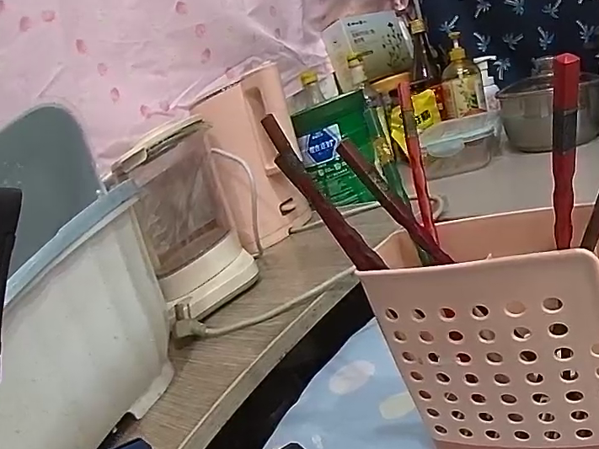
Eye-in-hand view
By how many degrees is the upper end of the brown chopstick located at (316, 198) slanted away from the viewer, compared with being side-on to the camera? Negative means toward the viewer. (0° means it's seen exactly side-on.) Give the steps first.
Ends: upper (261, 119); lower (377, 276)
Axis, lower to upper (right, down, forward): (-0.65, -0.75, -0.11)
Result: -6
